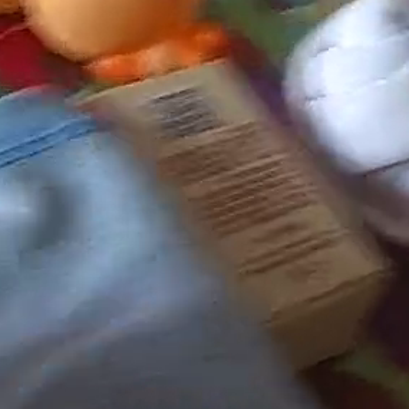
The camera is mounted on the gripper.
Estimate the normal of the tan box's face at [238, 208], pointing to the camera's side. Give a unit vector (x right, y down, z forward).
(0.12, -0.62, -0.77)
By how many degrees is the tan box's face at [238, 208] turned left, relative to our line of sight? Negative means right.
-11
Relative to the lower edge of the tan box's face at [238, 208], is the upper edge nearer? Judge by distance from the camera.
No
